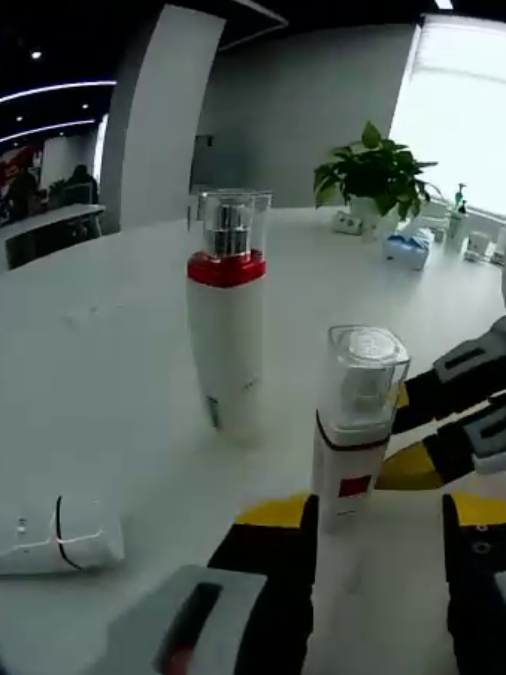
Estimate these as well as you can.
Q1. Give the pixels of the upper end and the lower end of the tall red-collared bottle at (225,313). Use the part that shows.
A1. (233,190) and (233,436)

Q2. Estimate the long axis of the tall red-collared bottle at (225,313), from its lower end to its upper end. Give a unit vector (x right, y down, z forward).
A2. [0.01, -0.91, -0.42]

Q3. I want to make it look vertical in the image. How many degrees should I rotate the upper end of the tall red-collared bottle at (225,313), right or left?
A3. 0 deg

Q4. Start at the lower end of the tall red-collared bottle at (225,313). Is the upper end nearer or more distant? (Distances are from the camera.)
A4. nearer

